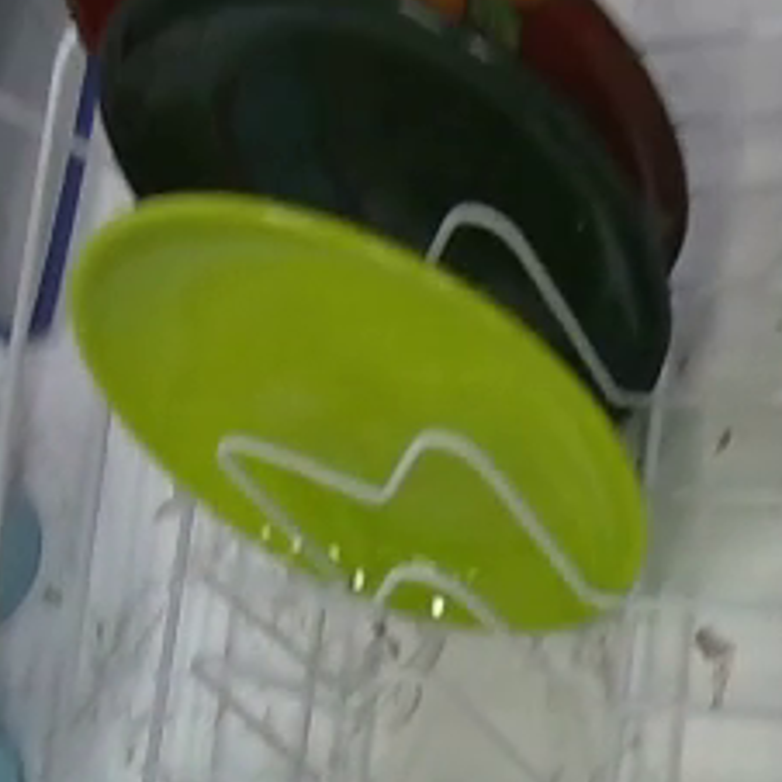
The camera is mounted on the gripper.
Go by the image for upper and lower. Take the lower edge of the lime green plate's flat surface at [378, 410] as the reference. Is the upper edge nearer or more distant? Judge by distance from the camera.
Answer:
Nearer.
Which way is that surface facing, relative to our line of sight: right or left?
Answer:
Left.
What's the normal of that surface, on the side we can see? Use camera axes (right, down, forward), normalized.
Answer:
x=-0.45, y=0.64, z=-0.62
